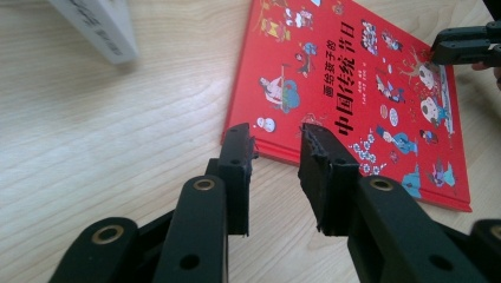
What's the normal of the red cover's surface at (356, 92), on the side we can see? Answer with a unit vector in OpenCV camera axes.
x=0.39, y=-0.25, z=-0.89

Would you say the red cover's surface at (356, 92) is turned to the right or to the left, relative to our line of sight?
right

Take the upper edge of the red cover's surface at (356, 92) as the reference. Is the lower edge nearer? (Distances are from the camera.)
yep

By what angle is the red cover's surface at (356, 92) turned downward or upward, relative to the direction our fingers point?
33° up

